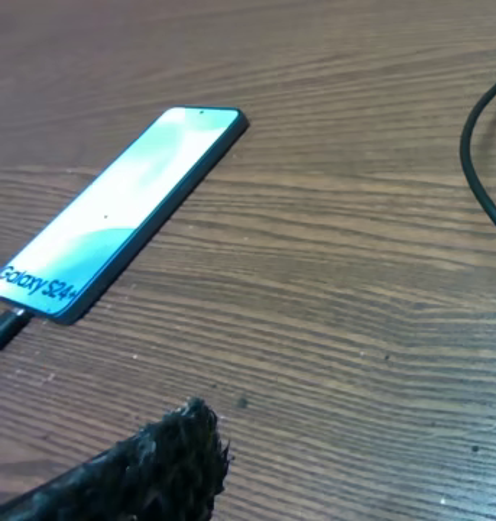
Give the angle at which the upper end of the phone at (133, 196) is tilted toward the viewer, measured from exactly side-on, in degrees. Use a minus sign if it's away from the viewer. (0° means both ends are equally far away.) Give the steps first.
Ends: upper (224, 98); lower (26, 310)
Axis, lower to upper (right, down, forward): x=0.52, y=-0.80, z=0.30
Result: -18
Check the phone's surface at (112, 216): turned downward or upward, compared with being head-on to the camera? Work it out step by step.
Normal (right, down, forward): x=-0.53, y=-0.58, z=-0.62
Result: up
